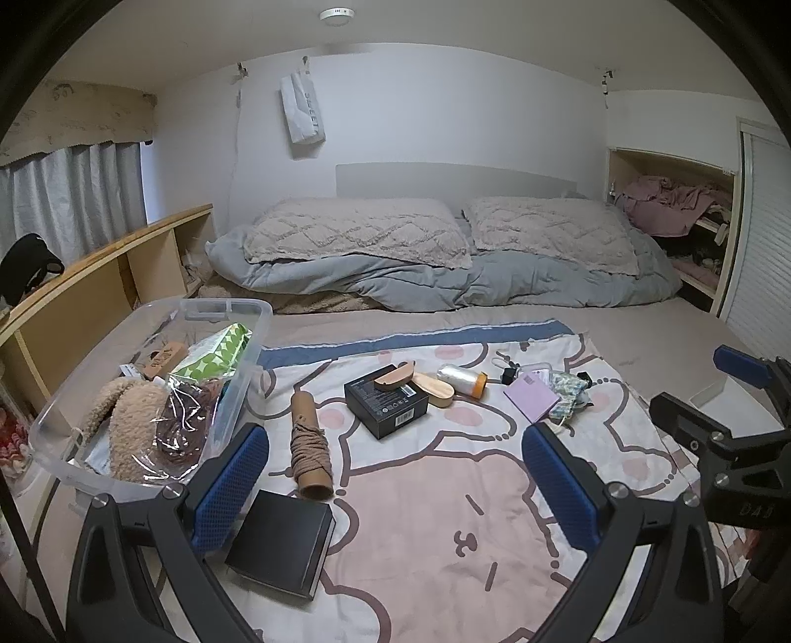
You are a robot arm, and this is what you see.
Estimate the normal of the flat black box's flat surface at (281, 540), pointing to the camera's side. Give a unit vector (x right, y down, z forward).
[-0.02, -0.89, -0.46]

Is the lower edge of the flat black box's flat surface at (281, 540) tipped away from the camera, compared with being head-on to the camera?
No.

